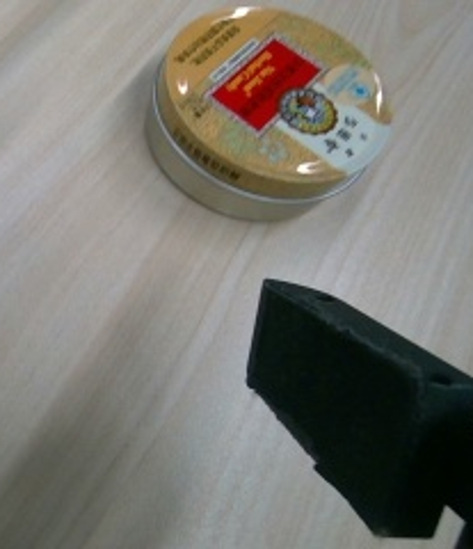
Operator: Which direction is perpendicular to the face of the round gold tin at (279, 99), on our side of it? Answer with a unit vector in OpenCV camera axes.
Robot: (0.42, -0.39, -0.82)
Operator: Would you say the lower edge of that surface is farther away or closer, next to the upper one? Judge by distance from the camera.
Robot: Closer.
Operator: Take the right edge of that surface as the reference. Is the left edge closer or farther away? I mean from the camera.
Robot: Closer.
